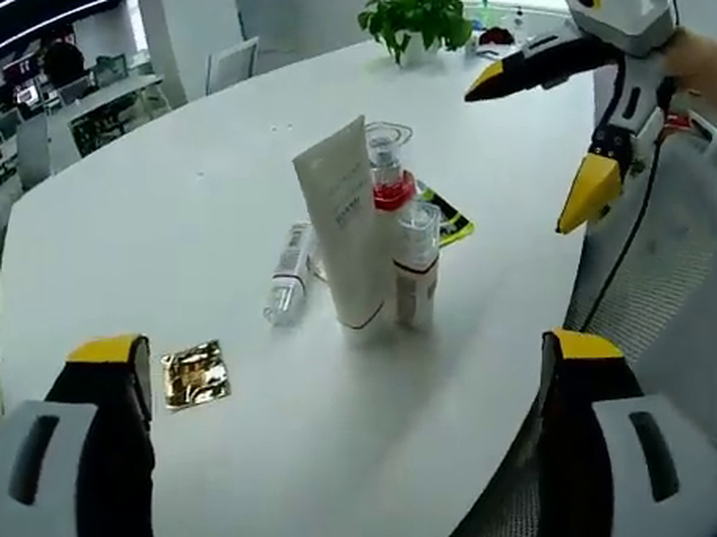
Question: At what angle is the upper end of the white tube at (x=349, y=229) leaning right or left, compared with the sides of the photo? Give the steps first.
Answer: Ends: upper (x=327, y=121); lower (x=372, y=336)
Result: 12 degrees left

